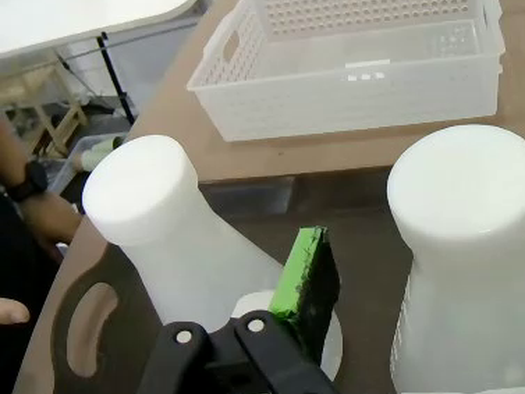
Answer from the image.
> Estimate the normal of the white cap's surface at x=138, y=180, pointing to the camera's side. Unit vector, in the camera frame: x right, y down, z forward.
[-0.26, -0.67, -0.70]
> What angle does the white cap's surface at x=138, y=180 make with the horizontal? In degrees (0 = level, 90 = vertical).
4°
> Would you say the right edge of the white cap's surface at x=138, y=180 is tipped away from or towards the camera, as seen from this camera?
towards
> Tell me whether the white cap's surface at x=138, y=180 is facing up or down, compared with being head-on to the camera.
up
